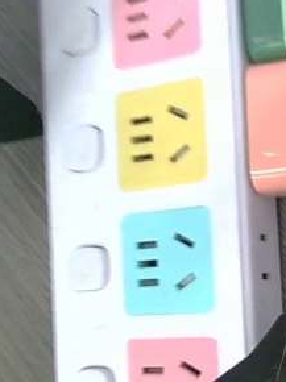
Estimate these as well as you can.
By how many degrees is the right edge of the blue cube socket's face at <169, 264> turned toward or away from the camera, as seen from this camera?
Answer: 33° toward.
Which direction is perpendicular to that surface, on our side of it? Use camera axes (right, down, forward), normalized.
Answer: [-0.58, -0.12, -0.81]
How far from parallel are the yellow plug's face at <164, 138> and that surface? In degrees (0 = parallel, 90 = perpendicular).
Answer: 1°.
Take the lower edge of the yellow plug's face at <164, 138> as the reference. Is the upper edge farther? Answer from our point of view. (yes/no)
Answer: Yes.
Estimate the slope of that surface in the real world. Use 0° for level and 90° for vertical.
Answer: 1°.
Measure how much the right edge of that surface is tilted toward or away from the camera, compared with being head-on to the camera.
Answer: 34° toward.
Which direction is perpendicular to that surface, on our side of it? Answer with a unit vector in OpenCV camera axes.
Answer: [-0.58, -0.12, -0.81]
